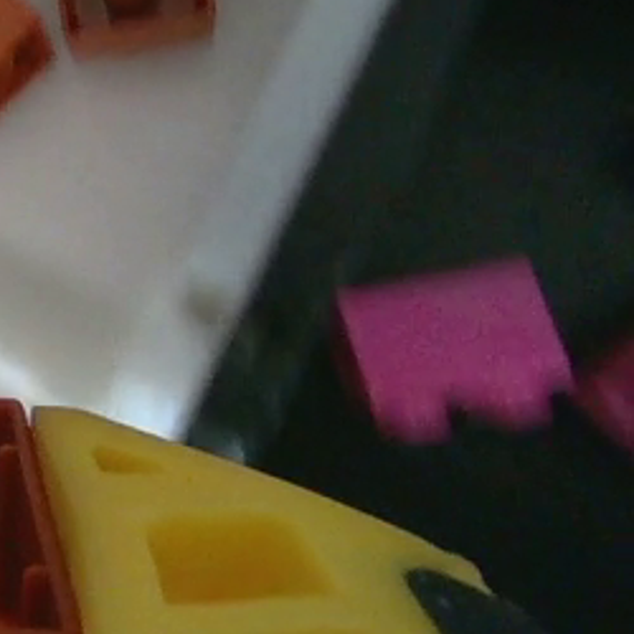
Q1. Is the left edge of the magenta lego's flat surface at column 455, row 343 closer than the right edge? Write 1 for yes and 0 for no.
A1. 1

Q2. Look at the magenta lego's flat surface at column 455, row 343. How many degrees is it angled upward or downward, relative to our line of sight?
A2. Downward by 1°

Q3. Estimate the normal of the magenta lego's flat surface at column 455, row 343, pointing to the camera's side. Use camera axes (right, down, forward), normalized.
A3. (0.14, 0.01, -0.99)

